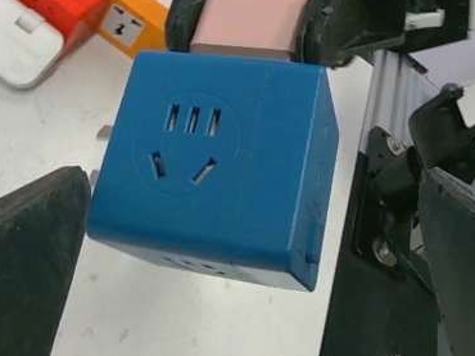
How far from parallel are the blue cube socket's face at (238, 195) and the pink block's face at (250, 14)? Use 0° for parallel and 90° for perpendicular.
4°
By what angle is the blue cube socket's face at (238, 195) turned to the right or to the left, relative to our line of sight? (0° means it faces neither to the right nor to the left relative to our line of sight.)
Left by 14°
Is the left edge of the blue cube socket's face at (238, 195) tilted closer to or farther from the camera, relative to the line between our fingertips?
Farther
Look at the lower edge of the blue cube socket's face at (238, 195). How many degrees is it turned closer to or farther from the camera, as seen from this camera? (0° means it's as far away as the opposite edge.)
Closer by 16°
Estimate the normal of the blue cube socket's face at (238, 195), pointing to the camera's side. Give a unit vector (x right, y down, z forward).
(-0.23, -0.30, -0.93)
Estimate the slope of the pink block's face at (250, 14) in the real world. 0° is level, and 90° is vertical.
45°
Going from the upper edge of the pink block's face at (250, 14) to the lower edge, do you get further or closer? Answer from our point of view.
Closer
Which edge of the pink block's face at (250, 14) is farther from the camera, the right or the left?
Left
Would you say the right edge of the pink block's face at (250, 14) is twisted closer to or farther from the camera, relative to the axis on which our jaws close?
Closer
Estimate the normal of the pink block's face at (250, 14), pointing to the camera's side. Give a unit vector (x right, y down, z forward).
(-0.22, -0.37, -0.90)
